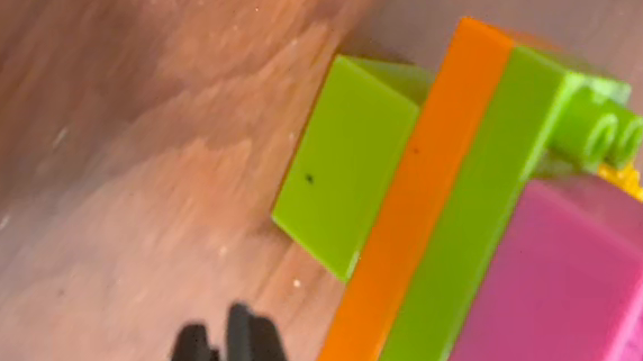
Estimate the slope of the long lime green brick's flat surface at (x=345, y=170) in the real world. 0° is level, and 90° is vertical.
85 degrees

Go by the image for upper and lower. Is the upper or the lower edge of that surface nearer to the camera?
upper

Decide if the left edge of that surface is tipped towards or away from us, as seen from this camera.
away

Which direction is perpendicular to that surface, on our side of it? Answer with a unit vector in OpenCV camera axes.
x=-0.55, y=0.14, z=-0.82

